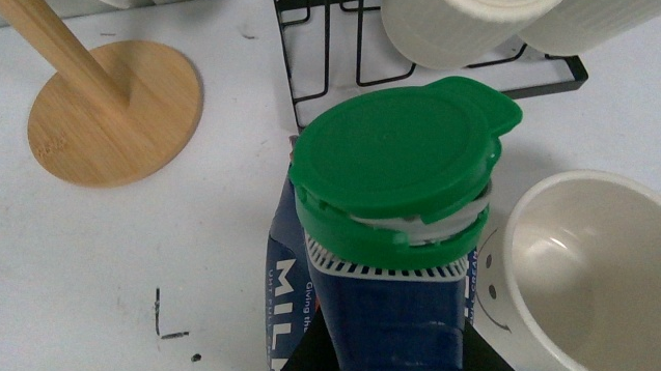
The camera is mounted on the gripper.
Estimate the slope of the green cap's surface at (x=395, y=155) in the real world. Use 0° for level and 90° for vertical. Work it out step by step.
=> Normal (right, down, forward): [-0.21, -0.57, -0.80]
Up: [-0.01, -0.36, -0.93]
Result: 18°.
